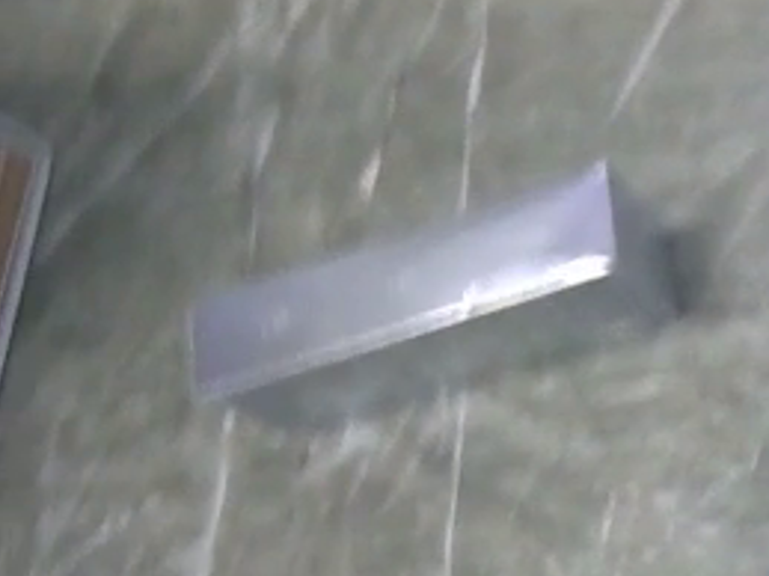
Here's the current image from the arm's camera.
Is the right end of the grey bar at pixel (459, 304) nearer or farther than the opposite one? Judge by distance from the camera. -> Nearer.
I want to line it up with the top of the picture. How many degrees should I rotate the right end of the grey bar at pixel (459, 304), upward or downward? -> Turn it downward by 19 degrees.
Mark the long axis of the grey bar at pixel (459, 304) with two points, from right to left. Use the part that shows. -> (695, 222) and (197, 395)
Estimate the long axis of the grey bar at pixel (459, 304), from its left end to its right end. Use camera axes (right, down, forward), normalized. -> x=0.78, y=-0.33, z=-0.53
